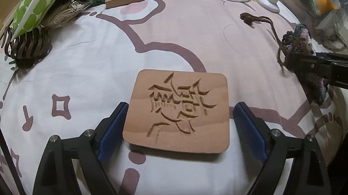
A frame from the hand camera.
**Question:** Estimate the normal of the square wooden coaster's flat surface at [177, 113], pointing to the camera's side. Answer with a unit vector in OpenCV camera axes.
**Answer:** x=-0.07, y=-0.37, z=-0.93

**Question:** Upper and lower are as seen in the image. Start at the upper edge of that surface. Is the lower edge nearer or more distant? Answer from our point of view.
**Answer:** nearer

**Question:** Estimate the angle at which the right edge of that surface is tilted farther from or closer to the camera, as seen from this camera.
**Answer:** closer by 3 deg

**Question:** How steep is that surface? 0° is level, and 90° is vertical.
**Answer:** 3 deg

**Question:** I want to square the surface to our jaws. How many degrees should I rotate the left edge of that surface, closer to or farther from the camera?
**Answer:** turn it closer to the camera by 2 deg

